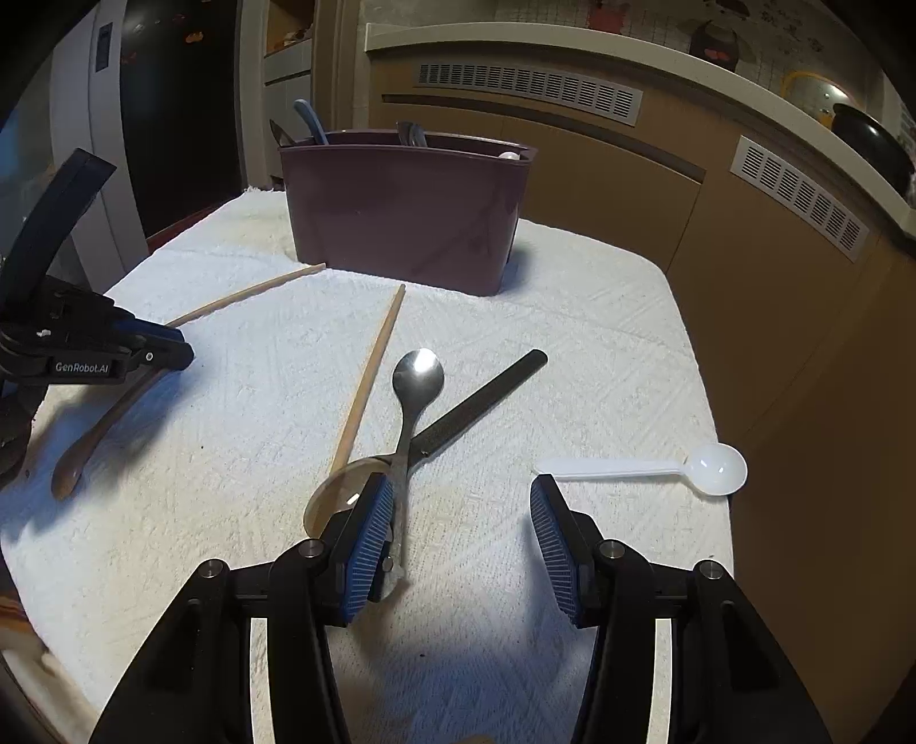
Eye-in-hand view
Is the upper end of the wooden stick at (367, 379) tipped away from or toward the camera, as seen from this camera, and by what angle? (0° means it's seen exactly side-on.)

44 degrees away.

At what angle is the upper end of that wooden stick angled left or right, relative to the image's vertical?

20 degrees right.

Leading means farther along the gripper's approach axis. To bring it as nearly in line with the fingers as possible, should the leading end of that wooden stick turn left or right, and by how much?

Turn it 6 degrees left.

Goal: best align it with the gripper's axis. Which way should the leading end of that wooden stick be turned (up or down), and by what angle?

Turn it 33 degrees down.

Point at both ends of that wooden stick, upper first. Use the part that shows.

(404, 284) and (335, 475)

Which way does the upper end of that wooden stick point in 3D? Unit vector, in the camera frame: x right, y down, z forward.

x=0.09, y=-0.71, z=0.70

